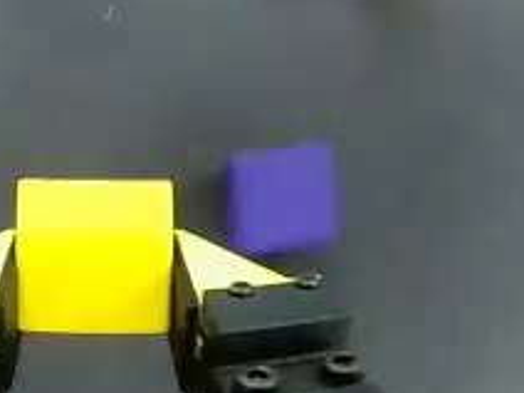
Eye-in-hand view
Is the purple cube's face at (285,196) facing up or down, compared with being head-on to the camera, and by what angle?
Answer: up by 6 deg
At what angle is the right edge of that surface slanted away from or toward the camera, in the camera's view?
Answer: away from the camera by 13 deg
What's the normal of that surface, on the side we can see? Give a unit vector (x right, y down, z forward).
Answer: (0.18, -0.10, -0.98)
